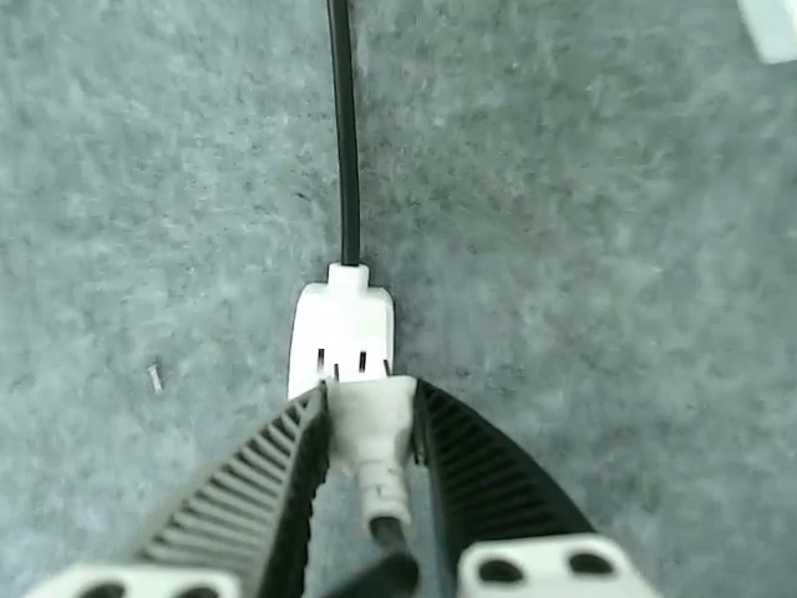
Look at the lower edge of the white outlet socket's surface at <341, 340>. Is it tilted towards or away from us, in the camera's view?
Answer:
away
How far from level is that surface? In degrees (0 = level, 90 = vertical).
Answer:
6 degrees
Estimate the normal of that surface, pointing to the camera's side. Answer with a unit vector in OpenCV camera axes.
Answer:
(0.08, 0.16, -0.98)
